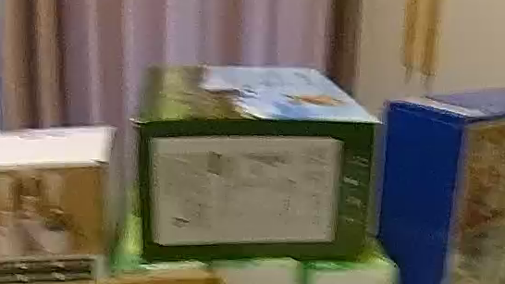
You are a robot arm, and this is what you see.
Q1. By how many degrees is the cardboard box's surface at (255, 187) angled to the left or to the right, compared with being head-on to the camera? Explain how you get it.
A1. Normal (right, down, forward): x=0.11, y=0.24, z=-0.96
Result: 7 deg to the right

